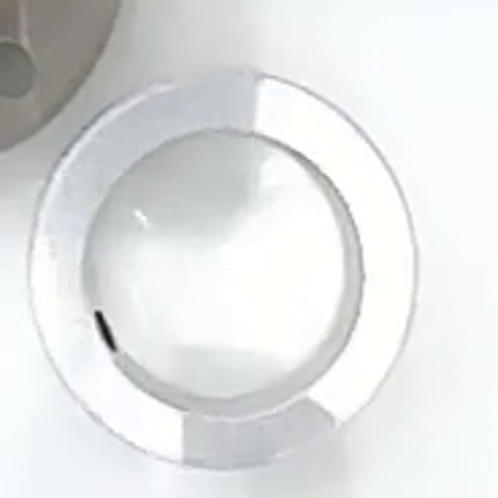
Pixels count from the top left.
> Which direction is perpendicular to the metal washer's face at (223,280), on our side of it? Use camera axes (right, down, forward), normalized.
(0.03, 0.05, -1.00)
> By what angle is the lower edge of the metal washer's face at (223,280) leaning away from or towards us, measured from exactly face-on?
away by 4 degrees
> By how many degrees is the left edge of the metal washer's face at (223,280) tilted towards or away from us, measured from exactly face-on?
0 degrees
